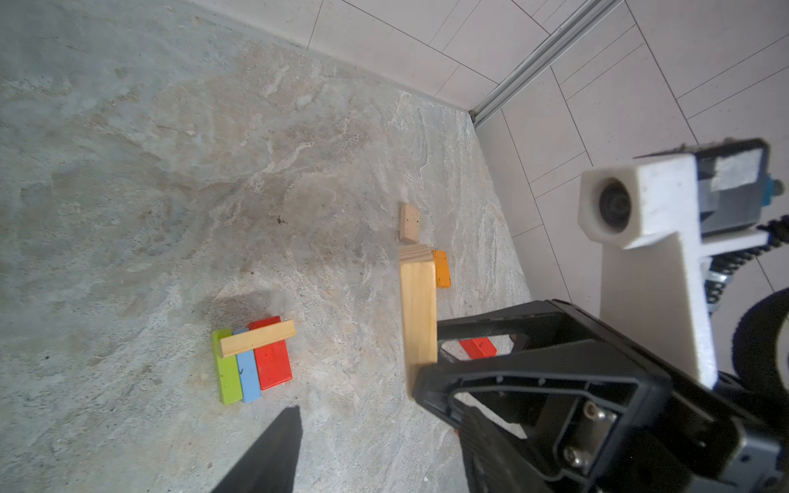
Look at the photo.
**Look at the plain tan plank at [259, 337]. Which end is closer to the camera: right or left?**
Left.

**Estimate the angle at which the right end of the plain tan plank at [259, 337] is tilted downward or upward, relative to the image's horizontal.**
17 deg up.

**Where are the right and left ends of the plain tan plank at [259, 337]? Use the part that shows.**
[294, 326] and [220, 350]

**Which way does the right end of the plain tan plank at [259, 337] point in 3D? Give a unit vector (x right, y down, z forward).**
[0.75, -0.12, 0.65]

